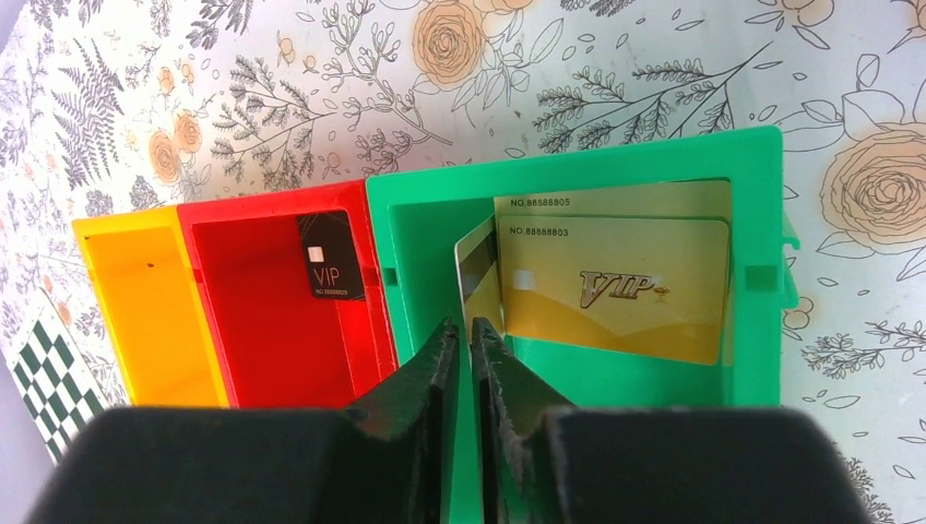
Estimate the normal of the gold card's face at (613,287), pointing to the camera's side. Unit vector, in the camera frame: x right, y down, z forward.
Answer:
(-0.45, 0.26, -0.85)
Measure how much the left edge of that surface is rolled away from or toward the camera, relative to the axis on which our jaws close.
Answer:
26° away
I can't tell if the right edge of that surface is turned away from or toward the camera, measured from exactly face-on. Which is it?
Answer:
Toward
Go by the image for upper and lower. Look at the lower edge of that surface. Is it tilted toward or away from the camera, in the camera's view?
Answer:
Away
